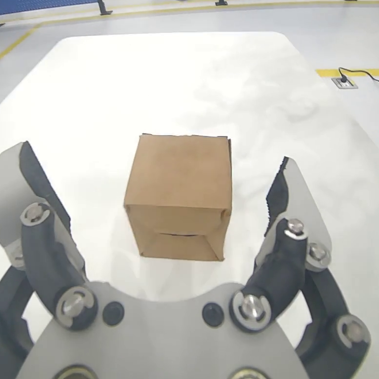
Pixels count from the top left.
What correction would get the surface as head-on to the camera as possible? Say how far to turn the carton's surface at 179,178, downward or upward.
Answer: Turn it down by 34 deg
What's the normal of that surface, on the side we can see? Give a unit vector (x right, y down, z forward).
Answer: [0.01, -0.52, -0.85]
